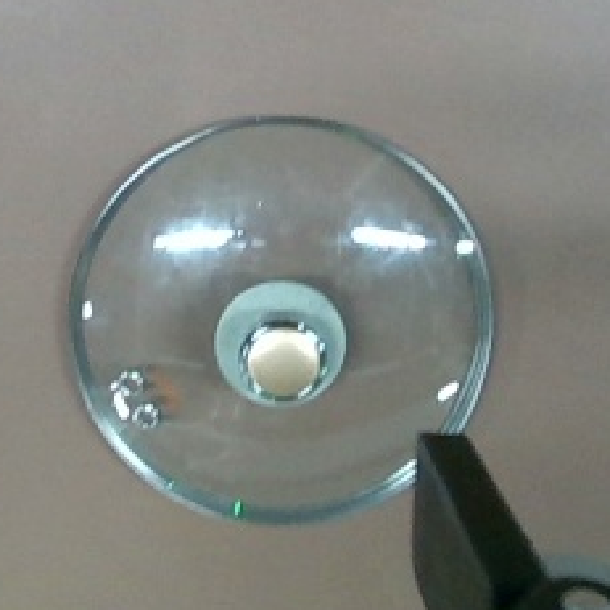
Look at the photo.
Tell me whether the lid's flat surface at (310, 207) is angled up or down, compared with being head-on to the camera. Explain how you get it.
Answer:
Normal (right, down, forward): x=0.09, y=0.29, z=-0.95
Result: Down.
